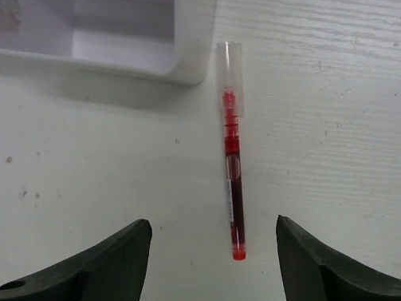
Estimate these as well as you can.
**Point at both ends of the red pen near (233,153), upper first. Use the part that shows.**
(228,41) and (238,260)

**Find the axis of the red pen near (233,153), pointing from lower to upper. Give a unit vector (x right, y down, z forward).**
(-0.06, -0.99, -0.08)

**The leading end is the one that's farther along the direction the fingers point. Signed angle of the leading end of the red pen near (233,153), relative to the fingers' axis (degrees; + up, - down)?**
51

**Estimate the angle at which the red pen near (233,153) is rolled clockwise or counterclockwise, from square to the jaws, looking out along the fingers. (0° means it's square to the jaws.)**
3 degrees counterclockwise.

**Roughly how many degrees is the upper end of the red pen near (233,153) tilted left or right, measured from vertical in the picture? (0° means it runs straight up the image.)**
2 degrees left.

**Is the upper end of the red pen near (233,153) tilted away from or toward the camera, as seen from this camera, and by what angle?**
6 degrees toward the camera.

